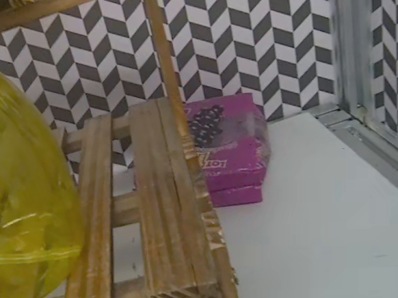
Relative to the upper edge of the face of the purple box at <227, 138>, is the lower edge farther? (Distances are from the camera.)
no
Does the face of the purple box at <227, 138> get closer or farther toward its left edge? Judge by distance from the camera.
farther
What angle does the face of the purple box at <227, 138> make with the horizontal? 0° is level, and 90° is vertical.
9°
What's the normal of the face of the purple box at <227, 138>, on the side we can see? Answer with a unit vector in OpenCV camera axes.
[-0.14, -0.78, -0.61]
